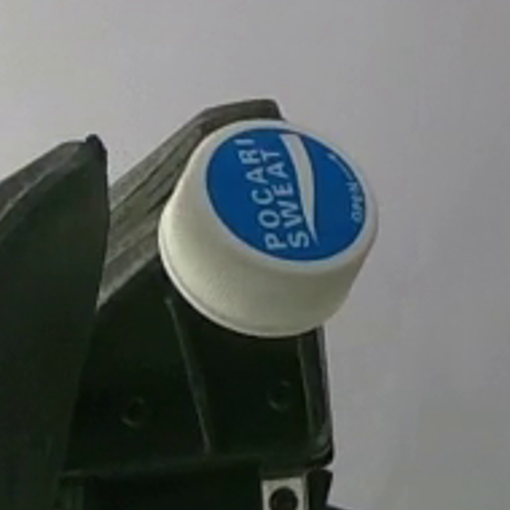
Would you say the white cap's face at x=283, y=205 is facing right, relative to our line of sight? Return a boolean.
True
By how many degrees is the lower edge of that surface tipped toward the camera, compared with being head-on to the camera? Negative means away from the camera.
38
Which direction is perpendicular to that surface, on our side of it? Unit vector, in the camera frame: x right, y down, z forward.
[0.21, -0.57, -0.80]
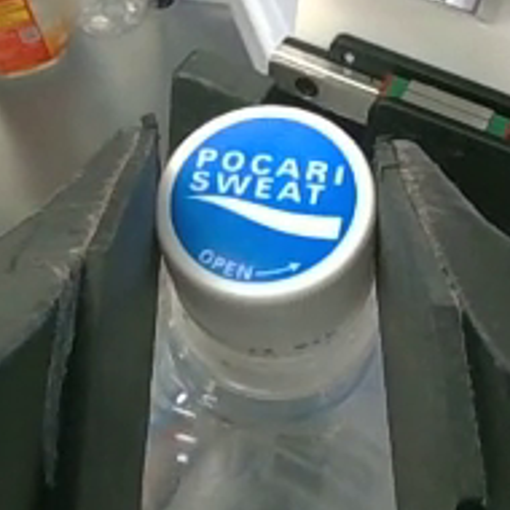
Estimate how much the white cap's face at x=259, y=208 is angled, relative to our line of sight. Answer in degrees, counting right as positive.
-4
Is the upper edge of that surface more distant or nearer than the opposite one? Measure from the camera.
More distant
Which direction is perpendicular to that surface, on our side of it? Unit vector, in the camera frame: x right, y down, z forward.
[-0.06, -0.40, -0.91]
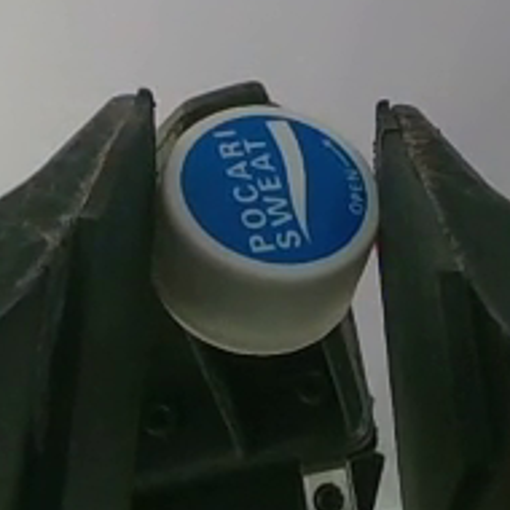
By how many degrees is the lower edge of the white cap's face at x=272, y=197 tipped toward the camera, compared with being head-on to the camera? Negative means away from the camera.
36
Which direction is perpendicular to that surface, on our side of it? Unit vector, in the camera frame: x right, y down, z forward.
[0.09, -0.55, -0.83]
